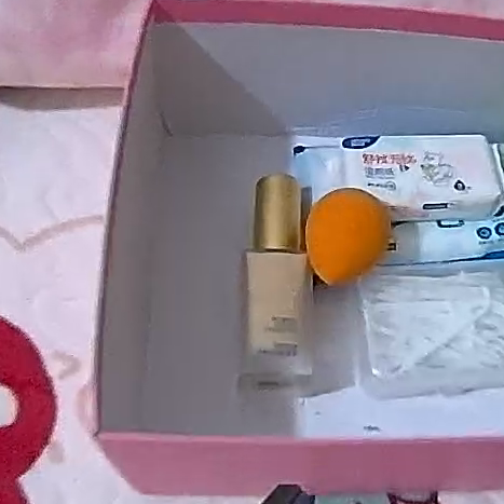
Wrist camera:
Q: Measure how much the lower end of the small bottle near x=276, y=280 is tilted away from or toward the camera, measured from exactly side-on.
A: 30° toward.
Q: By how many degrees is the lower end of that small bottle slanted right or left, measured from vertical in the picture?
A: 1° right.
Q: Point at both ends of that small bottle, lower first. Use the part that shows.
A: x=278, y=386 and x=276, y=174
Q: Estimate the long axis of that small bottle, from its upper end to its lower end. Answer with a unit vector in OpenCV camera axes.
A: x=-0.01, y=0.85, z=-0.52
